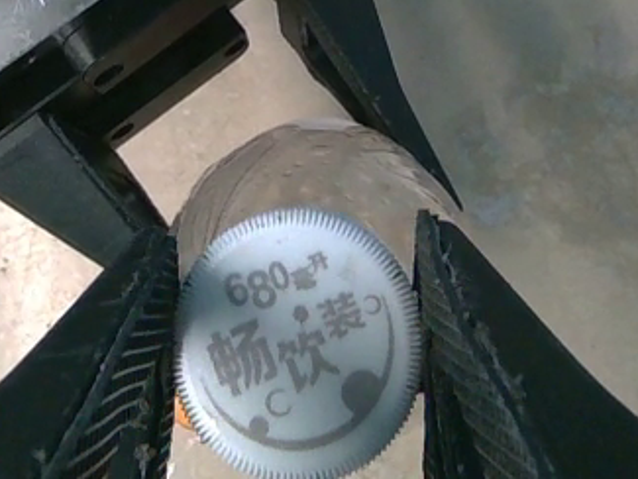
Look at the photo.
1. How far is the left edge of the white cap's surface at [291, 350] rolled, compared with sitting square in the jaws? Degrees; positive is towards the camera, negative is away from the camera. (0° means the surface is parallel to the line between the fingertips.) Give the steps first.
Normal (right, down, forward): x=0.01, y=0.09, z=-1.00
Line between the fingertips: x=1.00, y=-0.01, z=0.02
Result: 0
